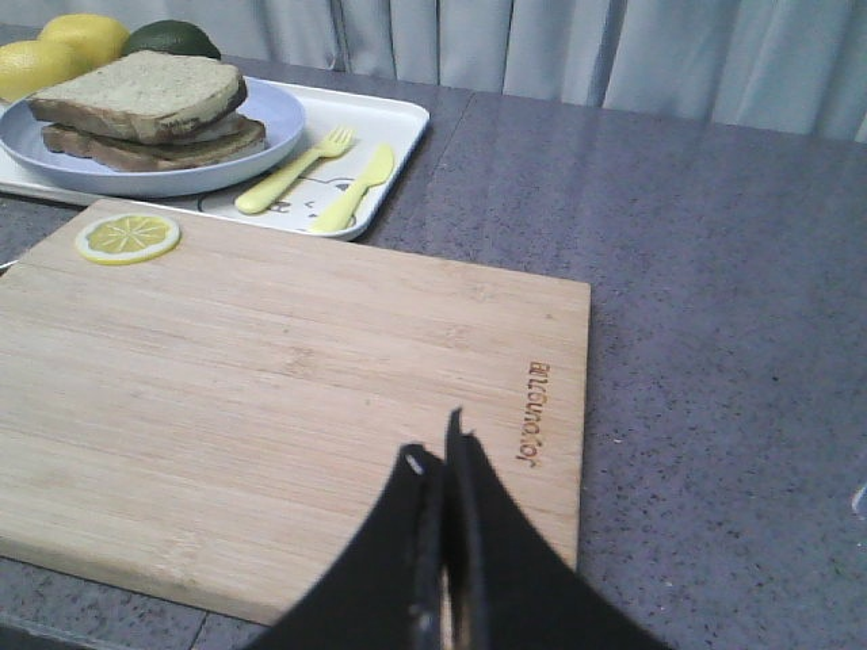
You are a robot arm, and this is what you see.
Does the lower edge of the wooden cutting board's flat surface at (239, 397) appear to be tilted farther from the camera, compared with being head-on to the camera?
No

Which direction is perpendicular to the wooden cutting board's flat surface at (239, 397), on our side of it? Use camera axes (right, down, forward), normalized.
[0.07, -0.78, -0.62]

